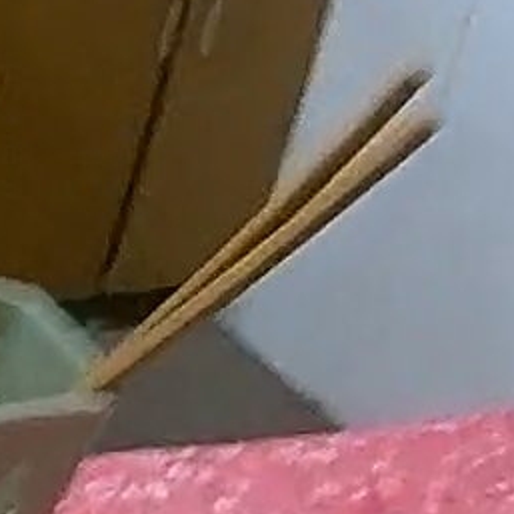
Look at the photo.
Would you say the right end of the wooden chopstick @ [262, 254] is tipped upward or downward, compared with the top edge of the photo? upward
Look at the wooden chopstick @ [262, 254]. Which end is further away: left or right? the left end
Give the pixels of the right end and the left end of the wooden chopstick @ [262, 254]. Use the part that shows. [431, 113] and [84, 388]
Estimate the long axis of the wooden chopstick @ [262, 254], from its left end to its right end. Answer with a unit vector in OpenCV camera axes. (0.78, -0.57, -0.25)
